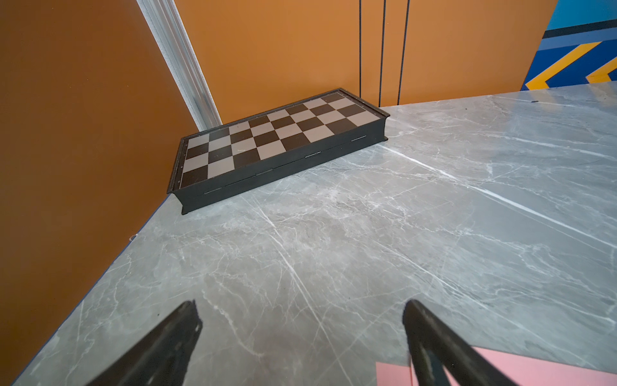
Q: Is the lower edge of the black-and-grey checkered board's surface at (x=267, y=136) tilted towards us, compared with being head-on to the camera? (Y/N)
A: Y
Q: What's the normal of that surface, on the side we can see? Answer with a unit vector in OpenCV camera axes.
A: [-0.15, -0.74, -0.65]
